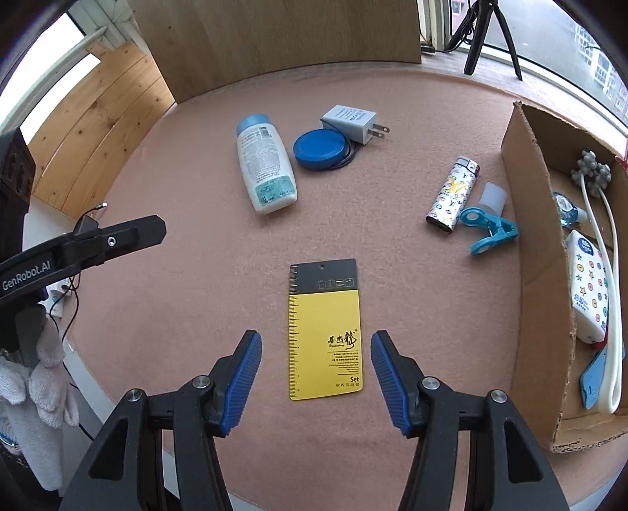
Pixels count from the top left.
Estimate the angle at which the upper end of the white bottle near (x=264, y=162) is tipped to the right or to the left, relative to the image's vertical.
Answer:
Left by 14 degrees.
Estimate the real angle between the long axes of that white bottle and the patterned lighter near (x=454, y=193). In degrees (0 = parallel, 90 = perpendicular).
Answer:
53 degrees.
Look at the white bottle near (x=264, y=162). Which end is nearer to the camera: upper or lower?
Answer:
Lower.
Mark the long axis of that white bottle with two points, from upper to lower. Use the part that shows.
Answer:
(x=253, y=114) and (x=276, y=210)
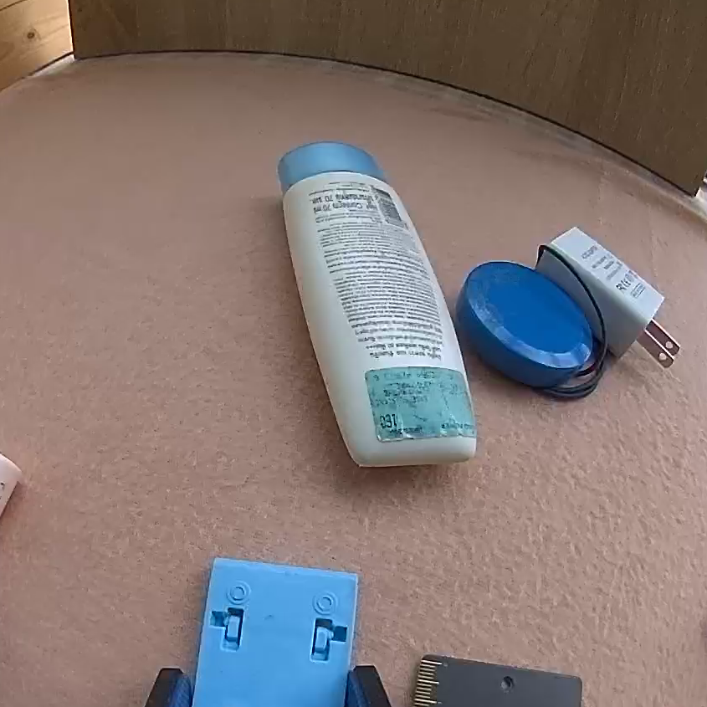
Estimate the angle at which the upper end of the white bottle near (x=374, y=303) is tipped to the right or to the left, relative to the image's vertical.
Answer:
Left by 16 degrees.
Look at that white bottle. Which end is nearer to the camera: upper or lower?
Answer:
Lower.
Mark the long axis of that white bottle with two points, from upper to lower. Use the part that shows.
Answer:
(x=321, y=139) and (x=414, y=472)
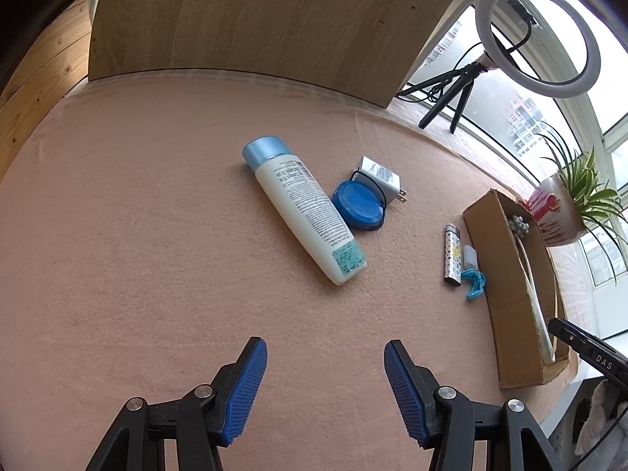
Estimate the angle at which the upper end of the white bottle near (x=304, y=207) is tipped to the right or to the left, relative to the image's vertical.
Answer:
Left by 35 degrees.
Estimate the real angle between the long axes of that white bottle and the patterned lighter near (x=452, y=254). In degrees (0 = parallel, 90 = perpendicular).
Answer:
58 degrees.
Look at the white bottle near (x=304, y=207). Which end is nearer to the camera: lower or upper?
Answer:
Lower.
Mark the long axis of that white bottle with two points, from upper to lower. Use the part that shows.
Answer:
(x=254, y=139) and (x=352, y=277)
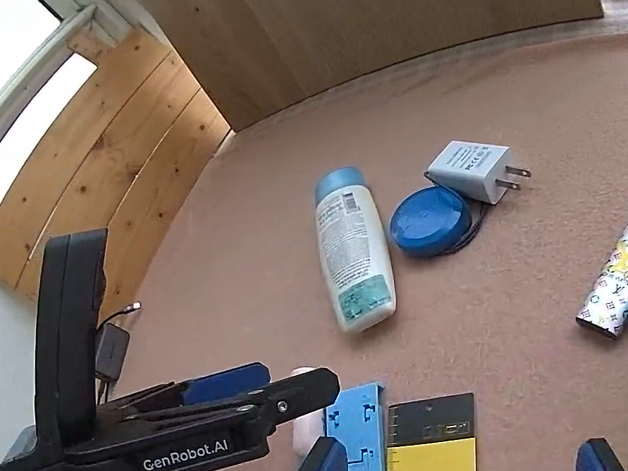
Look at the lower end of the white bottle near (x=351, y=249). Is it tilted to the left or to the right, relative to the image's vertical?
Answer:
Right.
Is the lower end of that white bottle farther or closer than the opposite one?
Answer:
Closer.
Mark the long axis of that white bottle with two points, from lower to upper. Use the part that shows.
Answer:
(x=369, y=329) and (x=336, y=169)
